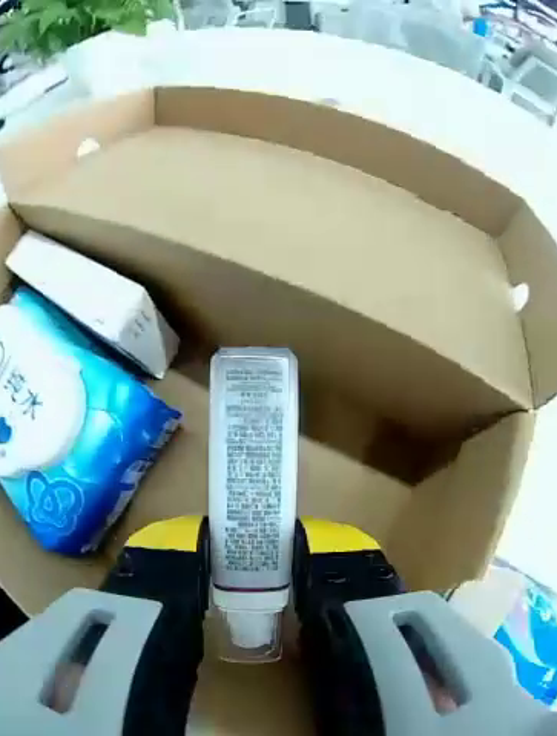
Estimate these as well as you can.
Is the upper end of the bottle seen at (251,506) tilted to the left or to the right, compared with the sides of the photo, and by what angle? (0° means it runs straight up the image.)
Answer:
0 degrees
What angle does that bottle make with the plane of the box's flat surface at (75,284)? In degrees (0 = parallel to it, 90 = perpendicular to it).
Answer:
10 degrees
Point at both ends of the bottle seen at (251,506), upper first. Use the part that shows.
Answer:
(250,348) and (250,661)
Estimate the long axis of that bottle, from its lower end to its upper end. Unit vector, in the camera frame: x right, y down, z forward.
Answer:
[-0.02, -1.00, 0.09]
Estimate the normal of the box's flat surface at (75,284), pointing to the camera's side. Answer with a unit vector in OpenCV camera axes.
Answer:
[-0.02, -0.26, -0.96]
